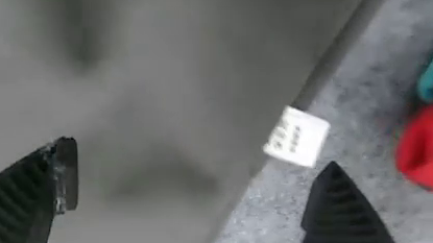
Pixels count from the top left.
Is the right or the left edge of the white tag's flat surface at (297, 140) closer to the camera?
left
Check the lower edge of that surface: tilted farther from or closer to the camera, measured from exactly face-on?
farther
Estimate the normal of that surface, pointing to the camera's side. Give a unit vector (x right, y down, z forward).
x=0.19, y=0.60, z=-0.78
